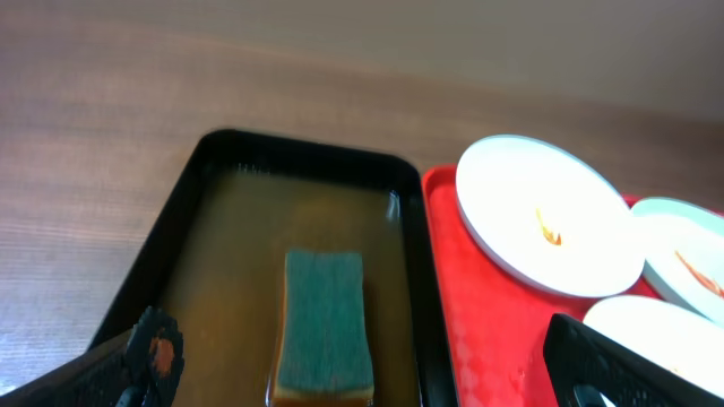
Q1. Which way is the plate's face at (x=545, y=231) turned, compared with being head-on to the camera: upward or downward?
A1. Up.

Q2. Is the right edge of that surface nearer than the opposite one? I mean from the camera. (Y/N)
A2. N

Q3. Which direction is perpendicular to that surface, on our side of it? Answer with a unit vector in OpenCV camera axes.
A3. x=0.18, y=-0.66, z=-0.73

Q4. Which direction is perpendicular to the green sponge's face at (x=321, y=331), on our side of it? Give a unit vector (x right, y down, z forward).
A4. x=0.19, y=-0.70, z=-0.69

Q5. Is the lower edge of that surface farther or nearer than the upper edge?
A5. Nearer.

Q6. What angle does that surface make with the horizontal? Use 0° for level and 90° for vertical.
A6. 1°.

